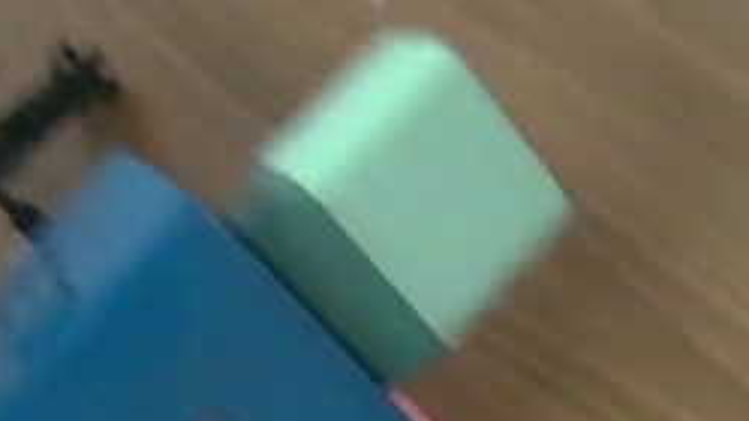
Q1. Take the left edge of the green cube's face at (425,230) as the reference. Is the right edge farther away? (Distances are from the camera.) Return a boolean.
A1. true

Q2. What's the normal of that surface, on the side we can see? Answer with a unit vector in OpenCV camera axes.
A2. (0.39, 0.08, -0.92)

